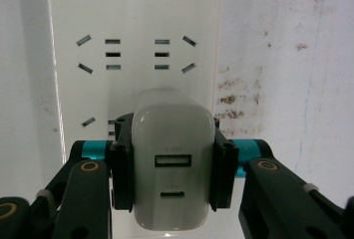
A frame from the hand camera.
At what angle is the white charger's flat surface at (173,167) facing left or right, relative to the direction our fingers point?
right by 1 degree
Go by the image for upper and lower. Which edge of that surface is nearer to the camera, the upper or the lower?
upper
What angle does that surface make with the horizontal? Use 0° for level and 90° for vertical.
4 degrees
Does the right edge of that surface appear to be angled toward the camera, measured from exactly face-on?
no
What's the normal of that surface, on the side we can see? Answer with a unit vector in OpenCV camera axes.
[0.17, 0.21, -0.96]
